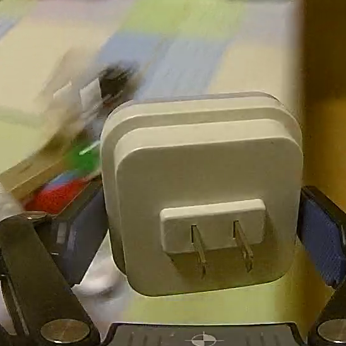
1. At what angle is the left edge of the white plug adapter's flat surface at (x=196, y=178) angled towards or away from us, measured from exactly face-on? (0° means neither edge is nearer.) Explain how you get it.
Normal (right, down, forward): x=0.03, y=0.38, z=-0.93
Result: 5° towards us.
